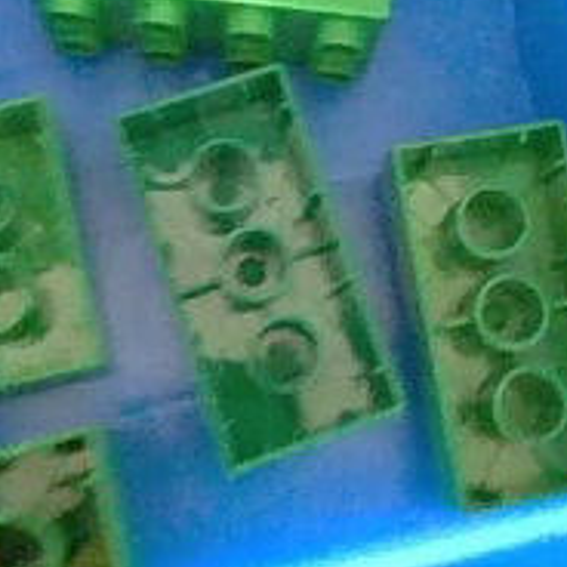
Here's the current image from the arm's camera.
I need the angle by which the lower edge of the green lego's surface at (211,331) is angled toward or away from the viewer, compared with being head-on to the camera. Toward by 5 degrees
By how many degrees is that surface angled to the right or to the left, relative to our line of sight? Left by 4 degrees
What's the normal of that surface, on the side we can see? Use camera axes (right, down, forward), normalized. x=-0.02, y=-0.13, z=-0.99
